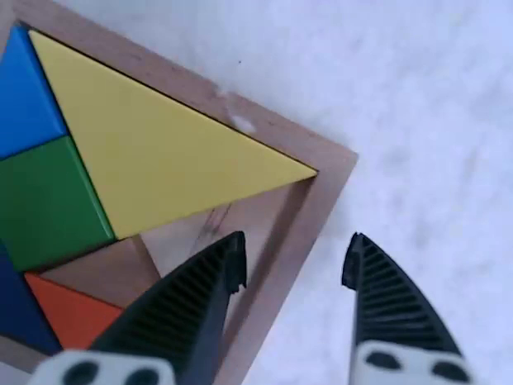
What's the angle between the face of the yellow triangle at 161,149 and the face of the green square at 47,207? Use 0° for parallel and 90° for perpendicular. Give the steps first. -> Normal (right, down, forward): x=-0.06, y=0.14, z=-0.99
Other normal: x=-0.07, y=0.14, z=-0.99
Result: 1°
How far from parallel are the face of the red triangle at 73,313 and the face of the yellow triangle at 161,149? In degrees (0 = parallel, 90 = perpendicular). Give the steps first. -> Normal (right, down, forward): x=-0.03, y=0.16, z=-0.99
Other normal: x=-0.06, y=0.14, z=-0.99
Result: 2°
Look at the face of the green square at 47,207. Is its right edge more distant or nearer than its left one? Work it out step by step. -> Normal (right, down, forward): x=-0.07, y=0.14, z=-0.99
Result: Nearer
